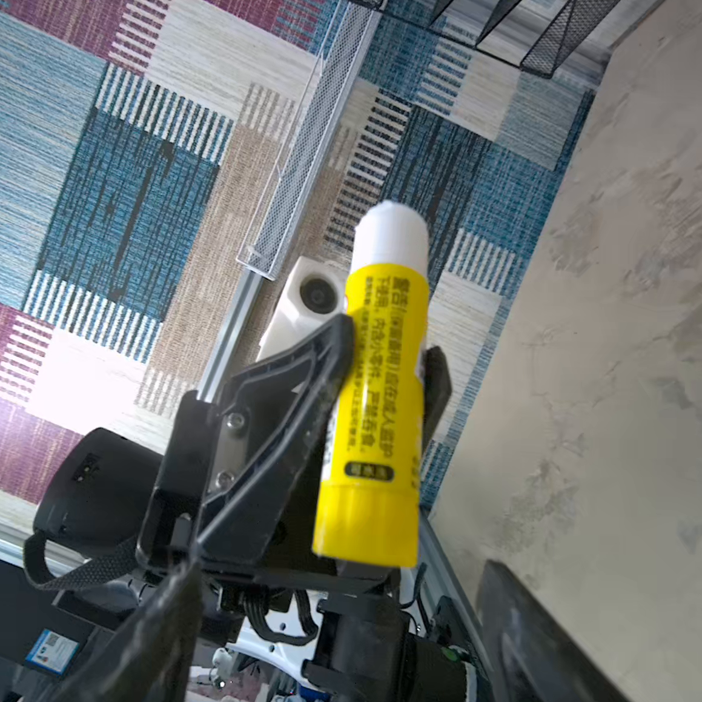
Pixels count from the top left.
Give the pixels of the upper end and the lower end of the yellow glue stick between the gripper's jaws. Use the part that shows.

(395, 202) and (367, 563)

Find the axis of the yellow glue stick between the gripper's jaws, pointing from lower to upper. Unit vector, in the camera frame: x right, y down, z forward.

[0.10, -0.93, 0.35]

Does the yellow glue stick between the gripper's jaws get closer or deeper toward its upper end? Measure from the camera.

deeper

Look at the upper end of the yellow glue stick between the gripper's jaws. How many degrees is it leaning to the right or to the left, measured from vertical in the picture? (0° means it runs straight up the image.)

right by 4°

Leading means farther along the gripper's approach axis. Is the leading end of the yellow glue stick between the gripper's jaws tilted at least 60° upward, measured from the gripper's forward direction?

no

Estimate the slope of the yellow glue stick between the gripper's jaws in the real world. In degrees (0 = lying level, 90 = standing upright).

13°

